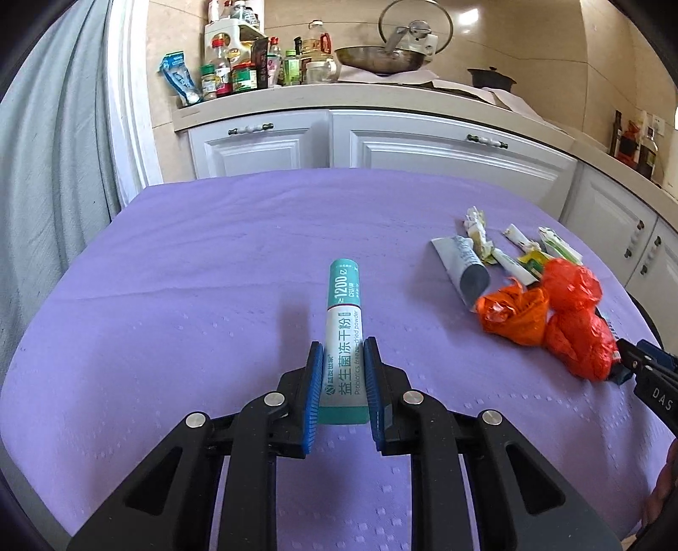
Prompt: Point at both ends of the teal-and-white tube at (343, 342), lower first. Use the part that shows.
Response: (341, 425) and (345, 258)

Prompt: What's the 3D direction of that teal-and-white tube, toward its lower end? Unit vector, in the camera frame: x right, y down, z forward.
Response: x=-0.03, y=0.71, z=-0.70

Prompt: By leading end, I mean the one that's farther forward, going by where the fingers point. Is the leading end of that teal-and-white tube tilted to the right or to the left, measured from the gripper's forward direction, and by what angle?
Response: Right by 2°

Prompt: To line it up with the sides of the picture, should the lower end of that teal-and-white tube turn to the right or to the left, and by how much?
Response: Turn it right by 1°

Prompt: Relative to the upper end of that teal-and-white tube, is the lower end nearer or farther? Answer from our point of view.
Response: Nearer

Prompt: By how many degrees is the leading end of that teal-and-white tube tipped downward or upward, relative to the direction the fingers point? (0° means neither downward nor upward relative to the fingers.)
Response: Up by 32°

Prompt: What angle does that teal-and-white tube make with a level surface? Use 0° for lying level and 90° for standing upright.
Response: 5°

